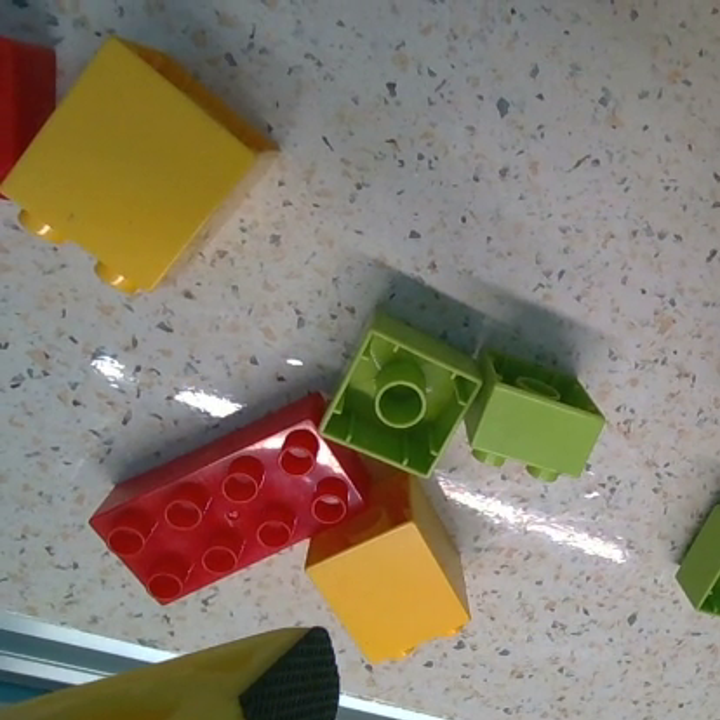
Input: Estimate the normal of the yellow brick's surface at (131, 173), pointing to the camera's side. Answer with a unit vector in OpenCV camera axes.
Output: (-0.04, 0.33, -0.94)
